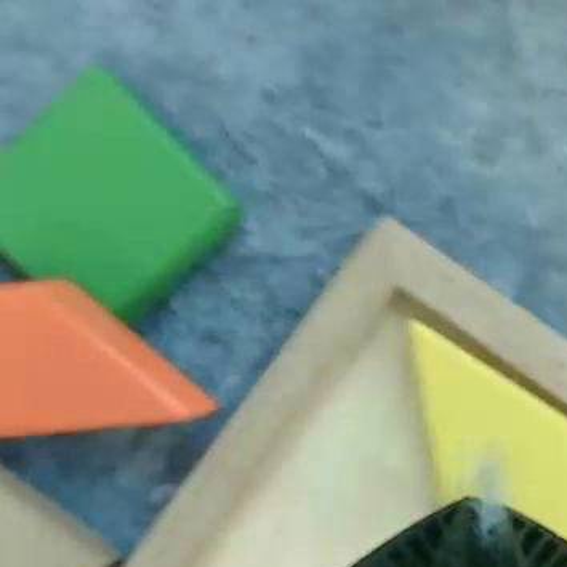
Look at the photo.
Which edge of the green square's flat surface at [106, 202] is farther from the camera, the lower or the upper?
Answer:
upper
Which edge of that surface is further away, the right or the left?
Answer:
left
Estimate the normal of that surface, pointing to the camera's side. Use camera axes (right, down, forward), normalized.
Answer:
x=-0.28, y=-0.14, z=-0.95
